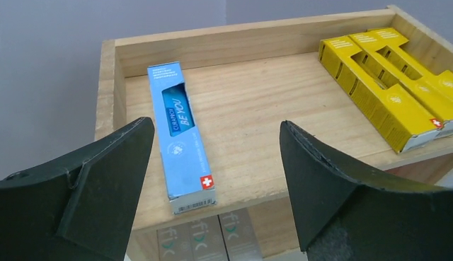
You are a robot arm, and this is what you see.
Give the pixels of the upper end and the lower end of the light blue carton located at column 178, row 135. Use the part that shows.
column 164, row 64 and column 193, row 209

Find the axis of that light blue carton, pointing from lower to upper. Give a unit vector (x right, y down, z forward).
x=-0.27, y=-0.73, z=0.62

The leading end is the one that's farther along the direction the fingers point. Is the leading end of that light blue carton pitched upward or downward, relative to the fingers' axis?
downward

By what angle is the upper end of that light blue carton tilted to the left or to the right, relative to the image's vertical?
to the left by 11°

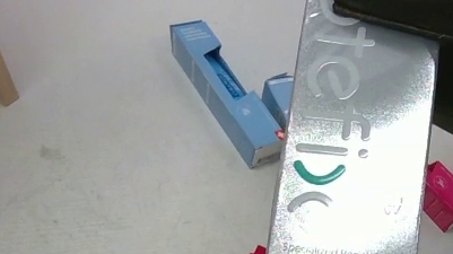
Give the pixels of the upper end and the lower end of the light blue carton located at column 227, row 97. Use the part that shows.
column 175, row 23 and column 273, row 162

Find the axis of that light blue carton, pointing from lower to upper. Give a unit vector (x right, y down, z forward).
x=-0.47, y=-0.69, z=0.55

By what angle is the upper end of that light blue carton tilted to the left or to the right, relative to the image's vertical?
to the left by 35°

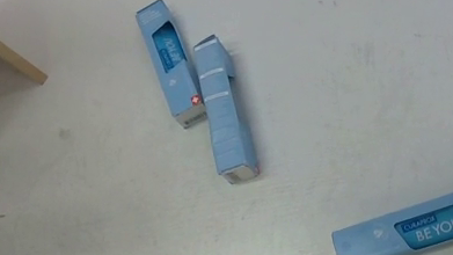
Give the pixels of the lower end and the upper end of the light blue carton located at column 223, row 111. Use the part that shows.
column 241, row 181 and column 204, row 37

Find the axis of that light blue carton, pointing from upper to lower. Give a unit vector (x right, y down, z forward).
x=0.21, y=0.85, z=-0.47

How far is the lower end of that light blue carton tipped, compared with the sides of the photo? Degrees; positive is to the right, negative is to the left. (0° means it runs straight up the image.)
14

